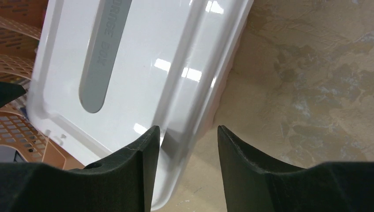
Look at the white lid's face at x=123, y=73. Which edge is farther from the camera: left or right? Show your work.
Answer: Normal (right, down, forward): x=-0.46, y=0.04, z=-0.89
Result: left
